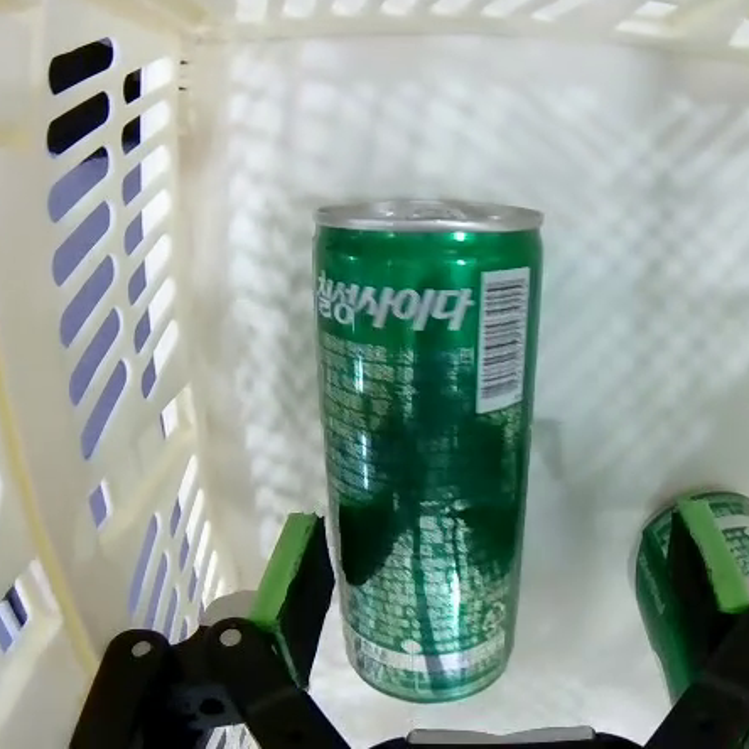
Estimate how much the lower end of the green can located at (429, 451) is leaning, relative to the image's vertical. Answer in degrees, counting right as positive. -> -1
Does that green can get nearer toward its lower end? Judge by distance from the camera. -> No
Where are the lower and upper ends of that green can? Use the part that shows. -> (428, 701) and (438, 201)
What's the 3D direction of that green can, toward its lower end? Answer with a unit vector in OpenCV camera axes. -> [0.00, 0.94, 0.34]
